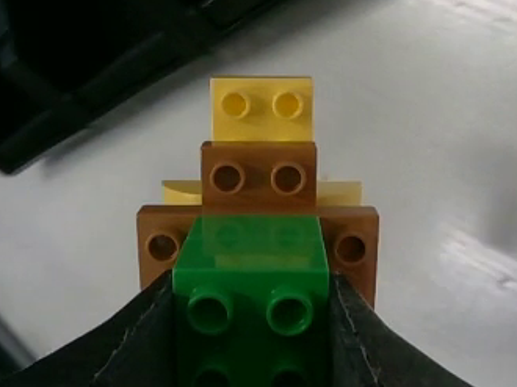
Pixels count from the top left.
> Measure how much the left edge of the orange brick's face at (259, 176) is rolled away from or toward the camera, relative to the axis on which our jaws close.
0°
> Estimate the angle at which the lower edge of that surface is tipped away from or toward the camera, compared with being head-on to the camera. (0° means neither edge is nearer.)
away from the camera by 4°
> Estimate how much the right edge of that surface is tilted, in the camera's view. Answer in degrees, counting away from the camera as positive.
-2
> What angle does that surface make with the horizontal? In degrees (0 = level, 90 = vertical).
38°
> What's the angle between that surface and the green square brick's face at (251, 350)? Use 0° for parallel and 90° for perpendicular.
3°
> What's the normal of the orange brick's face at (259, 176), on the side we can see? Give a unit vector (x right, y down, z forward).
[-0.04, 0.10, -0.99]
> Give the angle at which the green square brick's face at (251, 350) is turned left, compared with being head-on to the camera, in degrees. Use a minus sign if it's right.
2
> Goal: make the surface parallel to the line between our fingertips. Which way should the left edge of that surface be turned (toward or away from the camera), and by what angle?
turn it away from the camera by 1°
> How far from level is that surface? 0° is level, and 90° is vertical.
39°
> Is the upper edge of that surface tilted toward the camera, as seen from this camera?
yes
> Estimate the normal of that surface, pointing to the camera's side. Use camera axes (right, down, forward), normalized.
[-0.02, 0.15, -0.99]
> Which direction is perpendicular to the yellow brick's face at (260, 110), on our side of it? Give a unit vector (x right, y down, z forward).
[-0.13, -0.10, -0.99]
